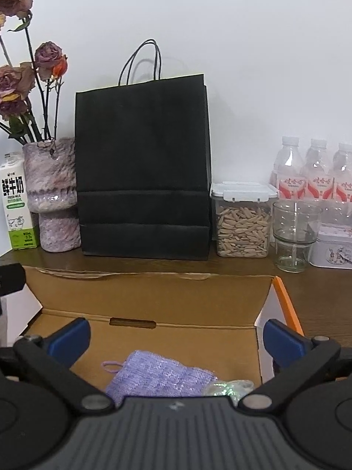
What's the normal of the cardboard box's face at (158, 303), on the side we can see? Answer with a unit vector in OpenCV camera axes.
[-0.15, 0.32, -0.94]
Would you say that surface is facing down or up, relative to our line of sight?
Down.
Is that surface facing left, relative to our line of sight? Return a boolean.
True
